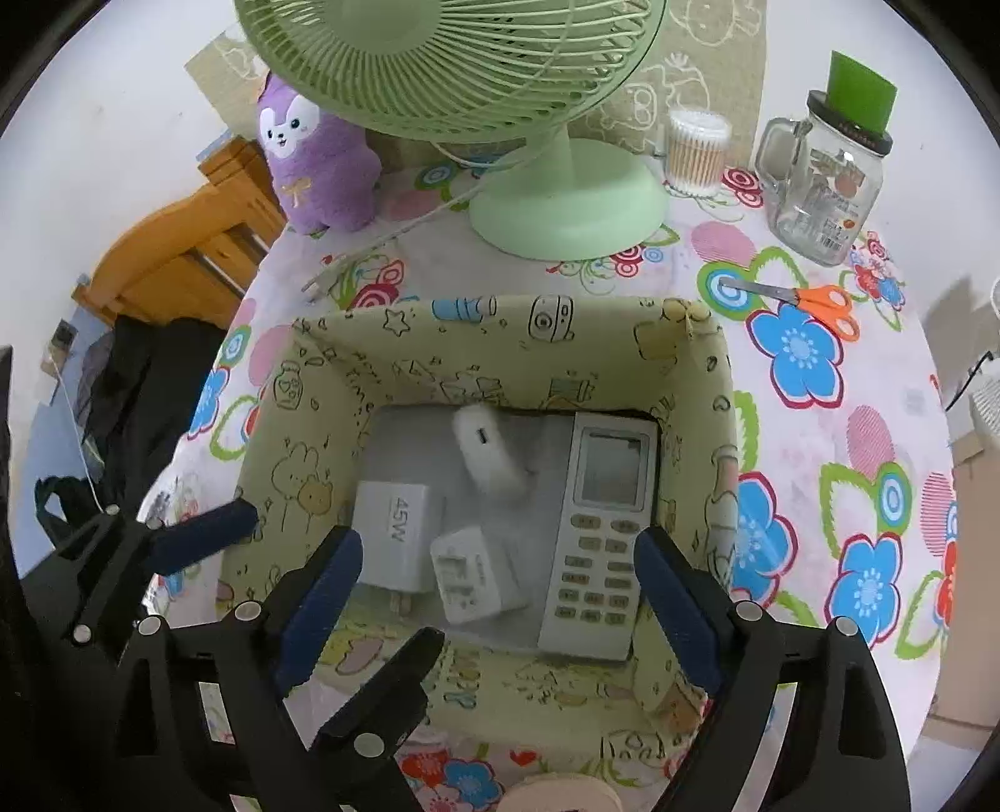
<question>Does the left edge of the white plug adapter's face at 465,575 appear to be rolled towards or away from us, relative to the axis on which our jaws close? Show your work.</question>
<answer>Normal (right, down, forward): [-0.29, -0.40, -0.87]
Line between the fingertips: [1.00, 0.00, 0.01]
Result: Away</answer>
